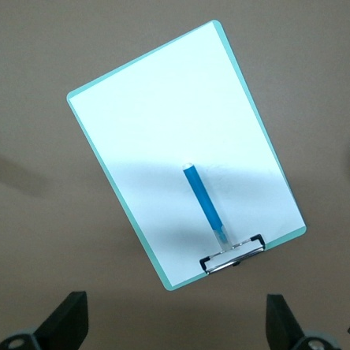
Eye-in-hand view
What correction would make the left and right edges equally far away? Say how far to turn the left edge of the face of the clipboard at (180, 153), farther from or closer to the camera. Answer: Turn it closer to the camera by 5 degrees
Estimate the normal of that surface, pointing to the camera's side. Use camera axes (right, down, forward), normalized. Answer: (-0.10, 0.13, -0.99)
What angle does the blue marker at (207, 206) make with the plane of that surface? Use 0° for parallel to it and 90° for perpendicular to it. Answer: 3 degrees
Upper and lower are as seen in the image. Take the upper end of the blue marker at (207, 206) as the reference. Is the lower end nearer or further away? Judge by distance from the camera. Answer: Further away
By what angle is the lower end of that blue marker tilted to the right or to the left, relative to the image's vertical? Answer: Right by 26 degrees
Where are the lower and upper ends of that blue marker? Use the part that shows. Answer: (228, 250) and (186, 164)
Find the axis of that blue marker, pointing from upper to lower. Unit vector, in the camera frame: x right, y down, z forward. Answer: (0.44, 0.89, 0.12)
